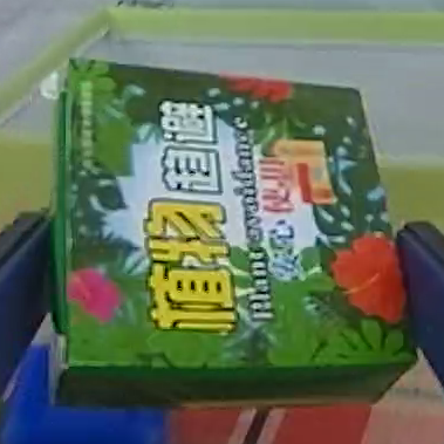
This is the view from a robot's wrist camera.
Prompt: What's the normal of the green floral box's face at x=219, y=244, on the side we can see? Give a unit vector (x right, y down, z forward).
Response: x=0.24, y=-0.46, z=-0.85

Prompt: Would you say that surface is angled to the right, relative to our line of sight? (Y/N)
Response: Y

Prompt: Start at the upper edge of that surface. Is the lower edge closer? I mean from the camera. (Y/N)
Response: Y

